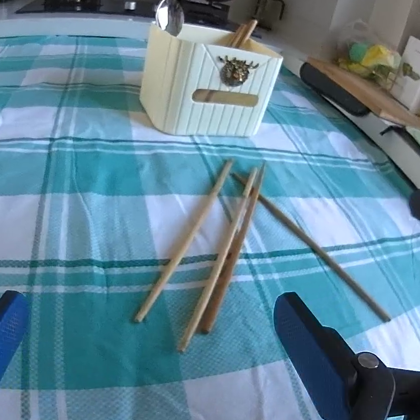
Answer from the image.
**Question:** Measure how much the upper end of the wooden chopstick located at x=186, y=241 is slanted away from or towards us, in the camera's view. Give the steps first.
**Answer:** Ends: upper x=233, y=159; lower x=136, y=322
Axis, lower to upper (right, down, forward): [0.32, -0.58, 0.75]
Result: away by 46 deg

